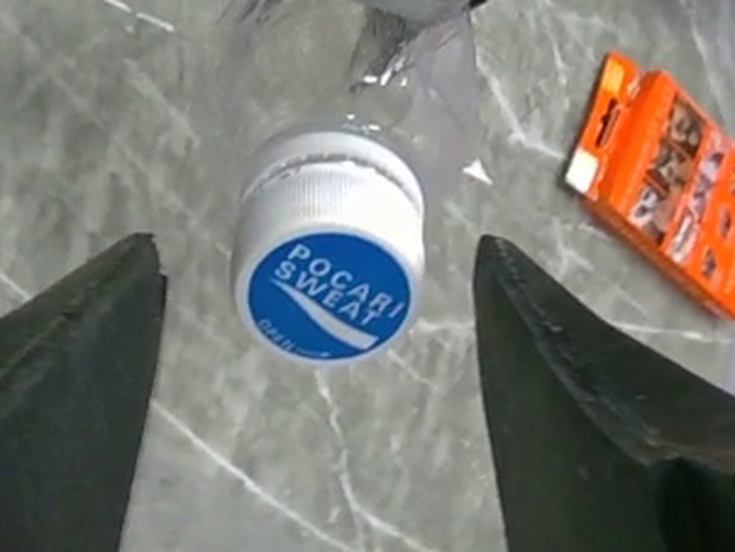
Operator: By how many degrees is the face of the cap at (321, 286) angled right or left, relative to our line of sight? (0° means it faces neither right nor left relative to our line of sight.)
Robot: Left by 4°.
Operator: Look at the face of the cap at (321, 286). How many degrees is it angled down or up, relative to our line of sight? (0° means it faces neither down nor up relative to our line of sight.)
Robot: Down by 41°.
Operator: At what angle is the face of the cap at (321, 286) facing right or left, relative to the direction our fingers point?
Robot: Left by 1°.
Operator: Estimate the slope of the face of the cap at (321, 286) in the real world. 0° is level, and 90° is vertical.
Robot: 47°.
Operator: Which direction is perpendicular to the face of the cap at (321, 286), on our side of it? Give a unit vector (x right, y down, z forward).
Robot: (-0.01, 0.65, -0.76)
